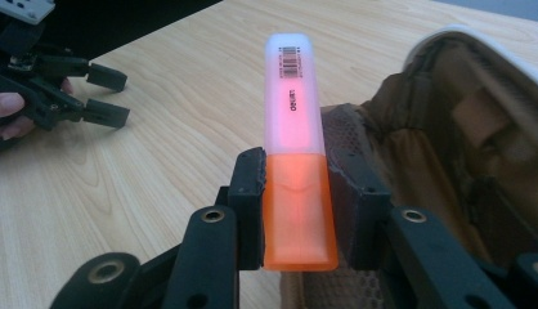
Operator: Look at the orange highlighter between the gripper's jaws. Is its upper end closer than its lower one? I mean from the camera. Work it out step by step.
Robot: Ends: upper 289,33; lower 302,270
Axis, lower to upper (right, down, forward): (0.00, -0.87, 0.50)
Result: No
